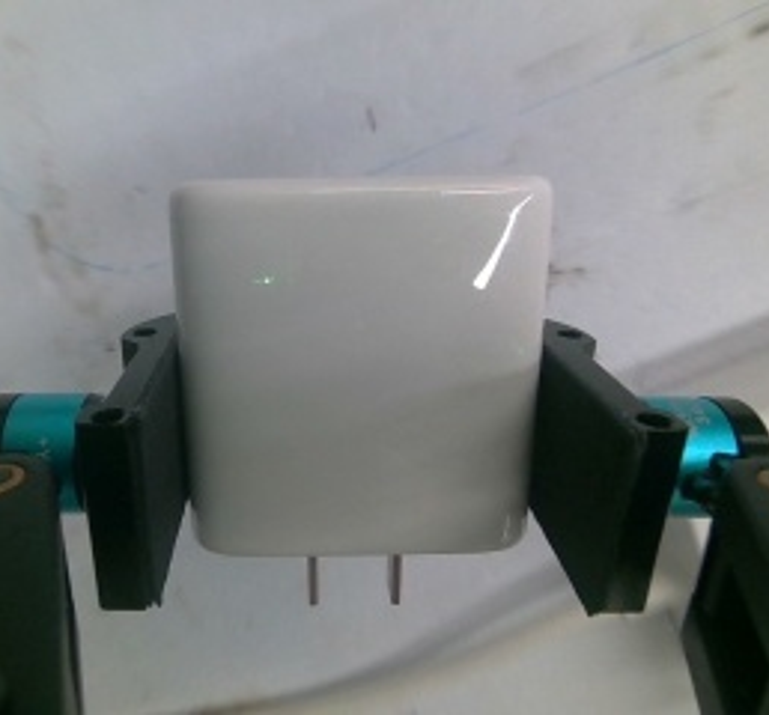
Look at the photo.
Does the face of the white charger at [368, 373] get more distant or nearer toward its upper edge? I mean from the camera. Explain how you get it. Normal (right, down, forward): x=0.11, y=0.27, z=-0.96
Result: nearer
